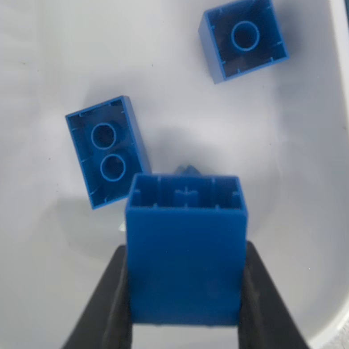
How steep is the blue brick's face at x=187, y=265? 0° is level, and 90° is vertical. 11°
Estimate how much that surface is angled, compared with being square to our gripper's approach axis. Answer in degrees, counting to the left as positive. 2
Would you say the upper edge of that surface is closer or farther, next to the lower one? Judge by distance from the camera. closer
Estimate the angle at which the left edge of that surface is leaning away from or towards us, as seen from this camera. 0°
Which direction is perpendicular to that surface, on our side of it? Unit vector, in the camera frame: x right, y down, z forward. (-0.04, 0.41, -0.91)
